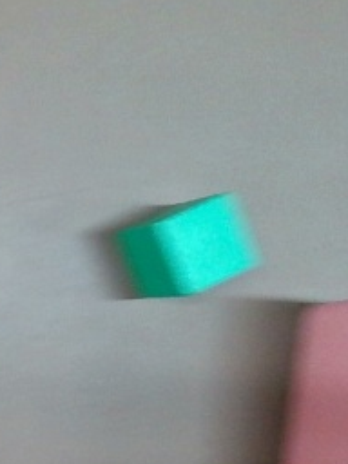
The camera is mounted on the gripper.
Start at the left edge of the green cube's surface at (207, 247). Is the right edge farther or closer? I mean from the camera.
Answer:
farther
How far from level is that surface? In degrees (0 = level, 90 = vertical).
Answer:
4°
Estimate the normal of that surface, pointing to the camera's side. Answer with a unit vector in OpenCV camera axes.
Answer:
(0.53, -0.15, -0.83)
